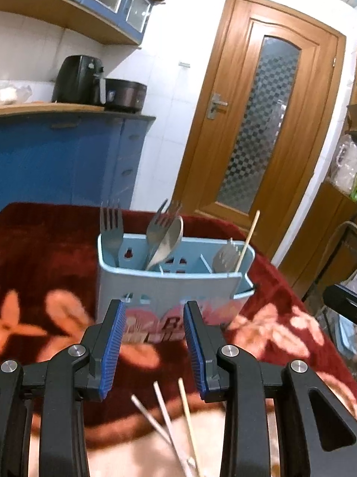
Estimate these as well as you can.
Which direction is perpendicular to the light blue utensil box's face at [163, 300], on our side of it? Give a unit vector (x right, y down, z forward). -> (0.28, 0.52, -0.81)
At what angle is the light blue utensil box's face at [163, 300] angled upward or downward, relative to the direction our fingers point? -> downward by 19 deg
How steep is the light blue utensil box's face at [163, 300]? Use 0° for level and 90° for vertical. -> 88 deg
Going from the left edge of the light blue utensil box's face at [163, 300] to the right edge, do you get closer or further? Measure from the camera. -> further
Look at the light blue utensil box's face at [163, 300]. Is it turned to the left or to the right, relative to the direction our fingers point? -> to the right
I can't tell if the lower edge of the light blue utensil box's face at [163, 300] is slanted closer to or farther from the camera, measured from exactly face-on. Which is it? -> farther from the camera
